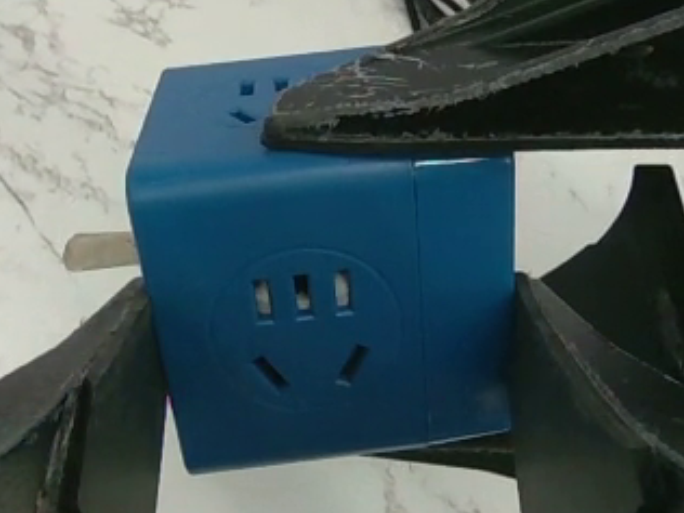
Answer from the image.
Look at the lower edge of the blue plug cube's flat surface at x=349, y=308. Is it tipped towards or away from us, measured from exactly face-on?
Away.
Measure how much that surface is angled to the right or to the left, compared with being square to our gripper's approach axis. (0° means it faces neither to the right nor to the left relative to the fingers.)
Right by 6°.
